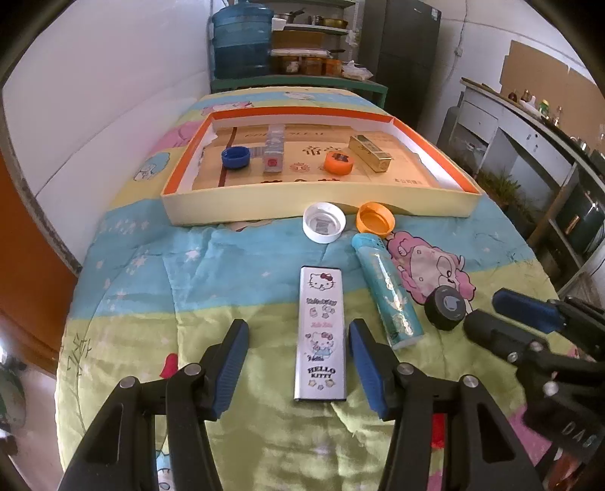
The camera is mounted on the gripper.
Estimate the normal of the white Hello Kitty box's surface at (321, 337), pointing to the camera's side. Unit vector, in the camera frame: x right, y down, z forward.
x=0.04, y=-0.63, z=-0.77
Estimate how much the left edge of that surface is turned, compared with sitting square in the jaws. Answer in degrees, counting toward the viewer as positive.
1
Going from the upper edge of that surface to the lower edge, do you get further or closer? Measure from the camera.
Closer.
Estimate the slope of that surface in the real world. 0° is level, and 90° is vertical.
3°.
